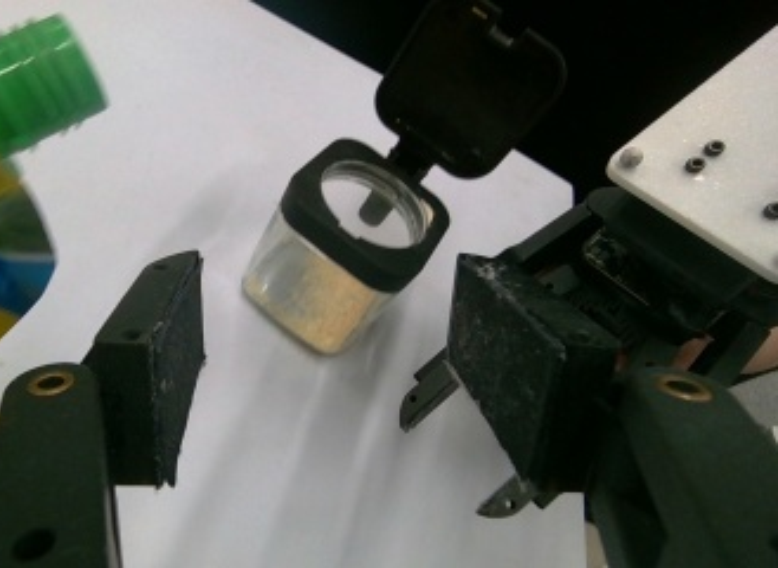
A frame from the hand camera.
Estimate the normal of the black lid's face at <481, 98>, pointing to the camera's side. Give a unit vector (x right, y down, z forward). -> (-0.38, 0.43, -0.82)
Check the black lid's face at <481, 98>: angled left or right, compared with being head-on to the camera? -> left
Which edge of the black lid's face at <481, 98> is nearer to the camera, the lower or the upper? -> upper
